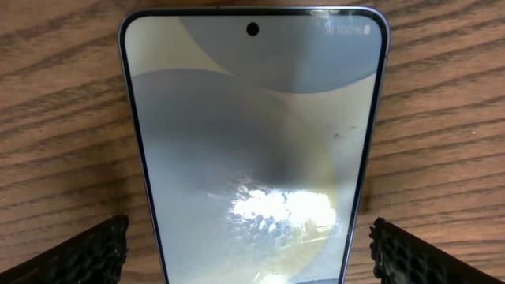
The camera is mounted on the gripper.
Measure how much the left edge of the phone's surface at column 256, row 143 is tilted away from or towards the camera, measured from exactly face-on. 1 degree towards the camera
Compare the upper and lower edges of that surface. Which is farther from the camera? the lower edge
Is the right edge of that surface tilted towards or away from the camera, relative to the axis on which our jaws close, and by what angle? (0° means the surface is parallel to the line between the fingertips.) 0 degrees
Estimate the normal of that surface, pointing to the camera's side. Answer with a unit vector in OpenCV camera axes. [0.00, 0.39, -0.92]
